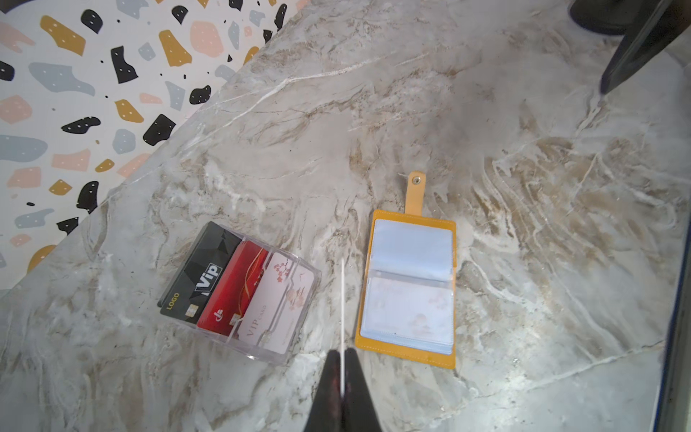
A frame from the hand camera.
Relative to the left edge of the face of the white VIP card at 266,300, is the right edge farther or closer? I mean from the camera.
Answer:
Farther.
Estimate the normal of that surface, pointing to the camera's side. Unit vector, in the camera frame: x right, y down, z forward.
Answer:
(0.59, -0.13, -0.79)
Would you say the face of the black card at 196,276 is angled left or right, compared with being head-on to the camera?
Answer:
Right.
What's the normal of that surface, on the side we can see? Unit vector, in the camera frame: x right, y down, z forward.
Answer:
(0.73, -0.02, -0.68)
